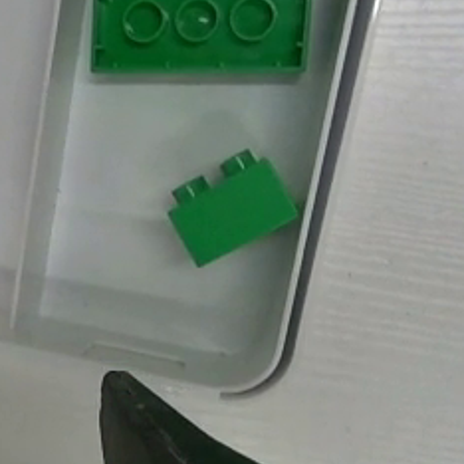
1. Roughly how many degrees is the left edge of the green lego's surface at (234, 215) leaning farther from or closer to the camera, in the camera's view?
Farther from the camera by 3 degrees
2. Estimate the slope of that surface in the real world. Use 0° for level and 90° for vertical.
3 degrees
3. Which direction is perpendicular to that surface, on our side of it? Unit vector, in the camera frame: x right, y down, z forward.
x=-0.05, y=0.15, z=-0.99
